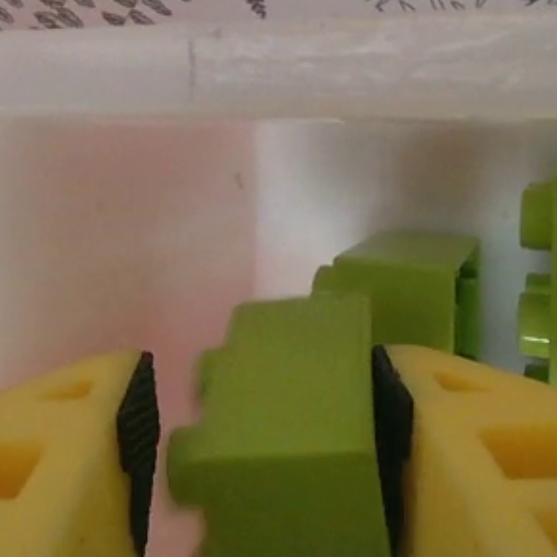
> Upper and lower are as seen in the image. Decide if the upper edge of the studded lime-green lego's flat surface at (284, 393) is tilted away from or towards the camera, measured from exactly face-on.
Away from the camera
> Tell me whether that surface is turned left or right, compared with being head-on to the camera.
Left
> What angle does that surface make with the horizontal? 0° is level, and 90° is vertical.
70°
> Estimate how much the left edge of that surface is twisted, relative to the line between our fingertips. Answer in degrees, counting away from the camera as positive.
8
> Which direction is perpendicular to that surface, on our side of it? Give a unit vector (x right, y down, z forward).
x=-0.14, y=-0.86, z=-0.50
